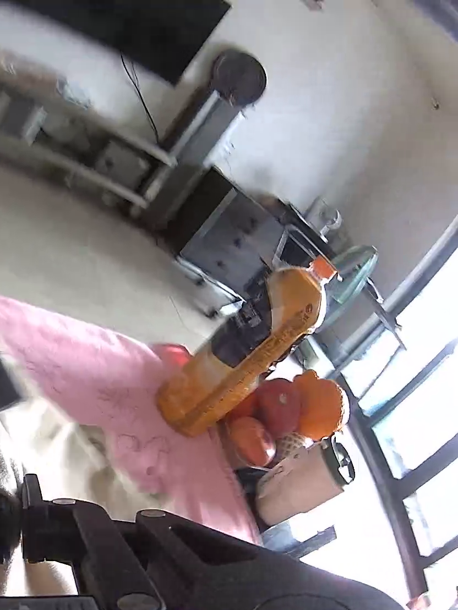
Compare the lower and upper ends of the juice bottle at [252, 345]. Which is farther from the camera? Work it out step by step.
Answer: Ends: upper [328, 261]; lower [169, 424]
Axis, lower to upper (right, down, forward): x=0.65, y=-0.71, z=-0.27
Result: the lower end
